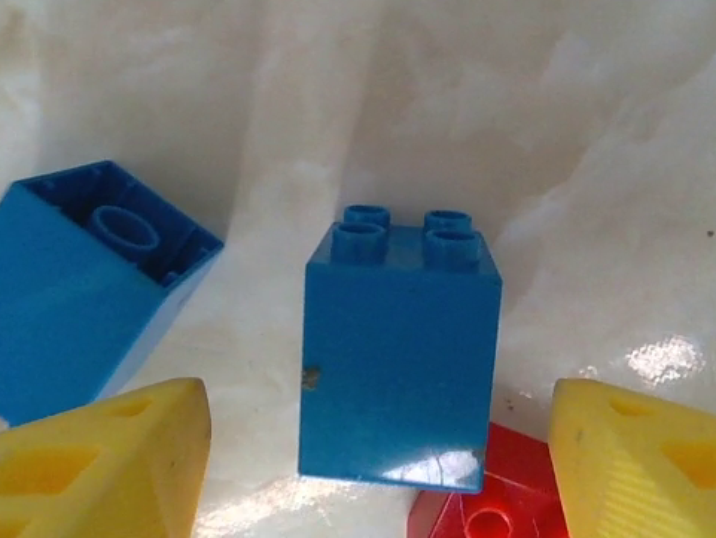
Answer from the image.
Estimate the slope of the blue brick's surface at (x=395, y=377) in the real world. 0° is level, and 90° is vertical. 2 degrees.
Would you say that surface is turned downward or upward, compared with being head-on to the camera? Downward.
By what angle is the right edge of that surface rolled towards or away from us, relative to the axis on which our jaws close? Towards us by 4 degrees.
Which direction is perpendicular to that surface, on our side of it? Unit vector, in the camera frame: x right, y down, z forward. [-0.10, 0.26, -0.96]
